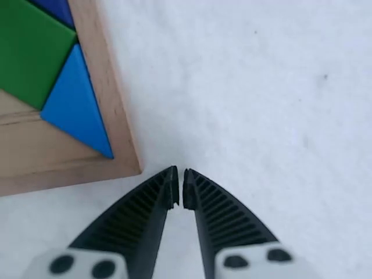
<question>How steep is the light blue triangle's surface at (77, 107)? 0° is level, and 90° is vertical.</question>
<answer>1 degree</answer>
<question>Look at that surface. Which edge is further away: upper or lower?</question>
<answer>lower</answer>
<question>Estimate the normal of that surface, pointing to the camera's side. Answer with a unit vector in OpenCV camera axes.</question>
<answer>x=-0.05, y=0.37, z=-0.93</answer>
